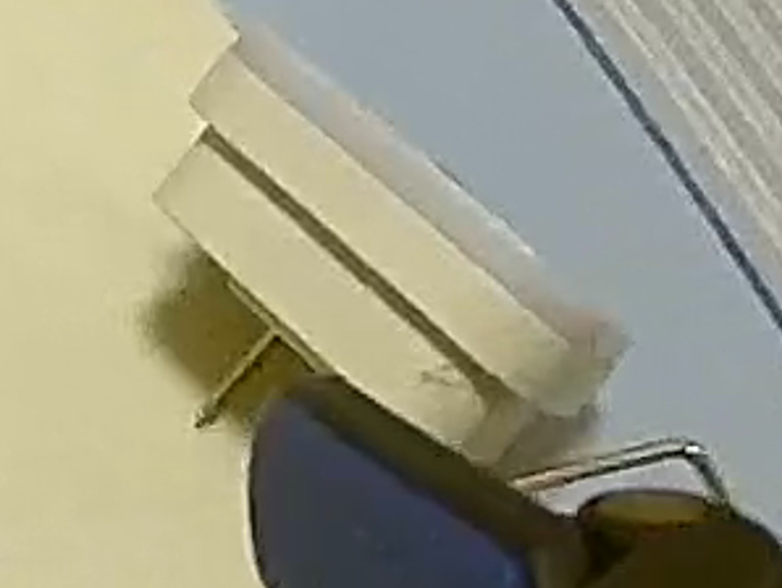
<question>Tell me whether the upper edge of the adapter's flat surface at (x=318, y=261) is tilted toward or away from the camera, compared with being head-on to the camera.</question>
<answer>Toward the camera.</answer>
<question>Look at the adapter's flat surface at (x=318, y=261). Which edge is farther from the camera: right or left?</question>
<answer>The left edge.</answer>
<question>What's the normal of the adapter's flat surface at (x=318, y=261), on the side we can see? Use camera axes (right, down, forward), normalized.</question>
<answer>(-0.44, 0.16, -0.89)</answer>
